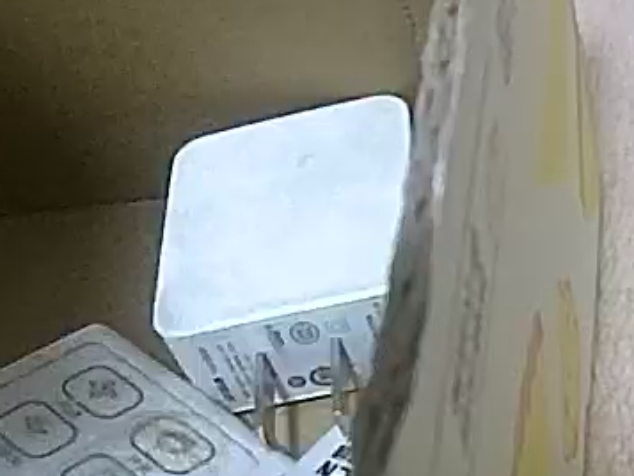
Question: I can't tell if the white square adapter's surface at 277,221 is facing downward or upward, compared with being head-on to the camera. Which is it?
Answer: Up

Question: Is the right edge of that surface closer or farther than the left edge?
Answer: Closer

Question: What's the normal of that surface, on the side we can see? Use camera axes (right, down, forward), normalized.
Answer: x=-0.27, y=-0.67, z=-0.70

